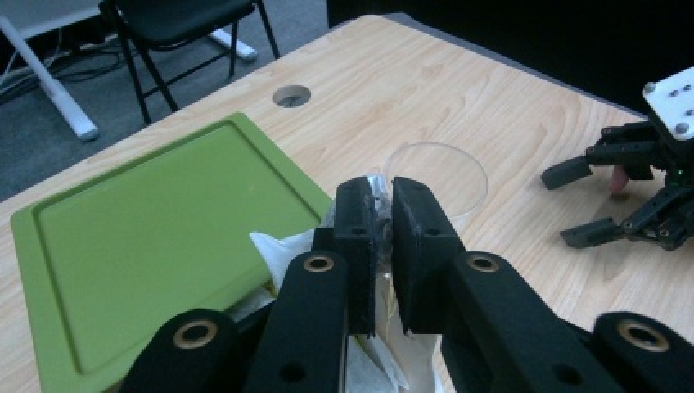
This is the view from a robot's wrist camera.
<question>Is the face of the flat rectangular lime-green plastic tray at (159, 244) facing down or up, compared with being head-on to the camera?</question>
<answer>up</answer>
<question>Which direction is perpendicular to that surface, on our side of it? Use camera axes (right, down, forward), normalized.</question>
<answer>[-0.05, -0.65, -0.76]</answer>
